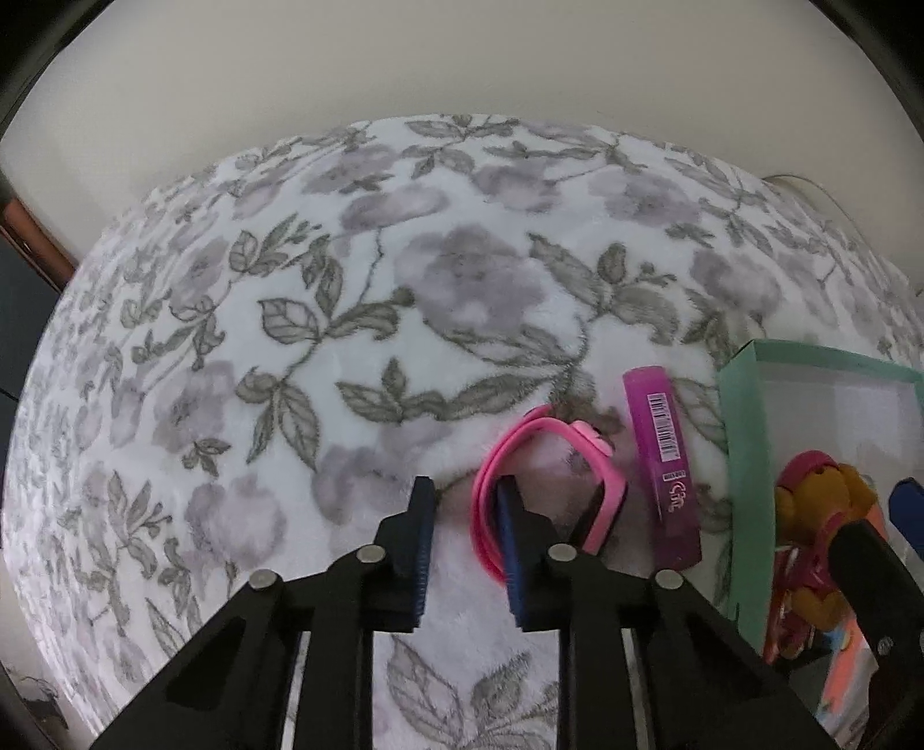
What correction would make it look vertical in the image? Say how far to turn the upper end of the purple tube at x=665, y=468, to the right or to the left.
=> turn it right by 12°
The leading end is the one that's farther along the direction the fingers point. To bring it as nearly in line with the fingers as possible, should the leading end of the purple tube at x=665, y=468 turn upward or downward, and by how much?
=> turn it down by 53°
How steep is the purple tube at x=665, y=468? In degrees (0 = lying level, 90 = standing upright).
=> 0°
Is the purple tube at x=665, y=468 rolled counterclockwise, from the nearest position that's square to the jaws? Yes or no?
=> yes
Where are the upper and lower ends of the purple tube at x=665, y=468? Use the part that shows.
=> x=639, y=367 and x=681, y=570
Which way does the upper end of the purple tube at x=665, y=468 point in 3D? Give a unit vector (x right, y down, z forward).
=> [-0.11, -0.90, 0.42]
